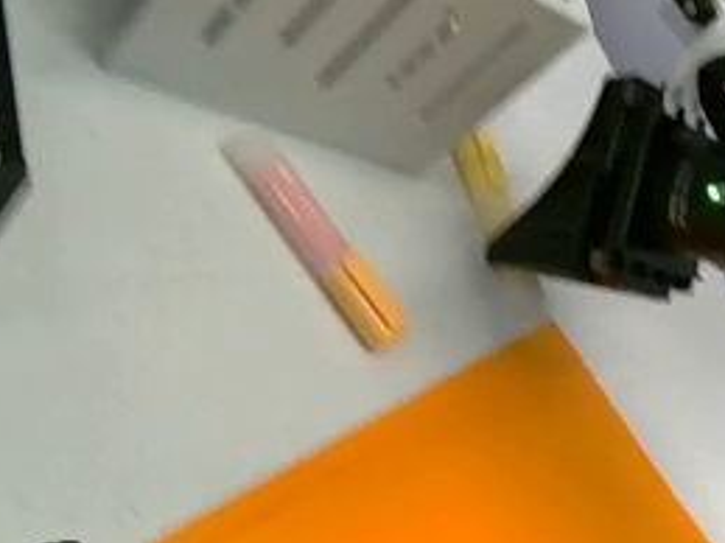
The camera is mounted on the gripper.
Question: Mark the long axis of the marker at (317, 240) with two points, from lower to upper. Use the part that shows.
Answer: (395, 342) and (235, 133)

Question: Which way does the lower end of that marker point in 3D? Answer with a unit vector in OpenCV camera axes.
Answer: [0.60, 0.78, -0.17]

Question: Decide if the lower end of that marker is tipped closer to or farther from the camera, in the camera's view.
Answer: closer to the camera

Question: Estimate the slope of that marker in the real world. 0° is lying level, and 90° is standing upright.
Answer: 4°

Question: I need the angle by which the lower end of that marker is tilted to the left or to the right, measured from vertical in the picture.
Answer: 37° to the right

